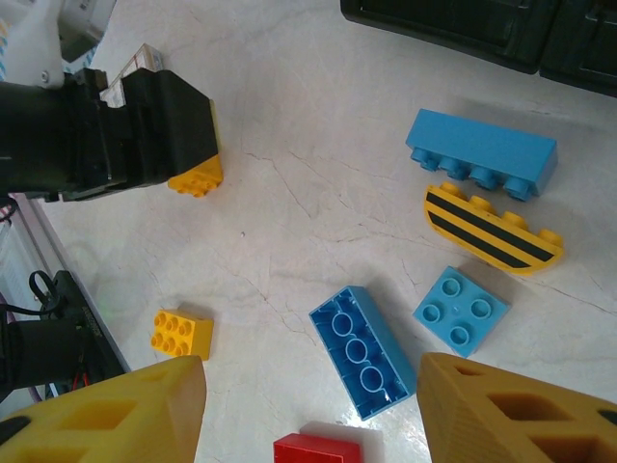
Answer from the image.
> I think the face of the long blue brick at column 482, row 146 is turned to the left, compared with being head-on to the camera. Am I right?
Yep.
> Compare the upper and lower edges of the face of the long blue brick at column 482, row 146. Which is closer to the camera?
The lower edge.
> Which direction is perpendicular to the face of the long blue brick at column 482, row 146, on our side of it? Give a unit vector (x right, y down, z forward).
x=-0.56, y=-0.13, z=-0.82
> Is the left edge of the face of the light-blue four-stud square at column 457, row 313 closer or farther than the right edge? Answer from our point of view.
Farther.
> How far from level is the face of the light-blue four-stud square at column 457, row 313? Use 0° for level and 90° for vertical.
2 deg.
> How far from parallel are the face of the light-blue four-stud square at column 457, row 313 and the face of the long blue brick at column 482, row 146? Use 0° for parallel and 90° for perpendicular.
2 deg.
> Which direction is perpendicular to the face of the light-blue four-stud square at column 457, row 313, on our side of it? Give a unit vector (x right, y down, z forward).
x=-0.55, y=-0.17, z=-0.82
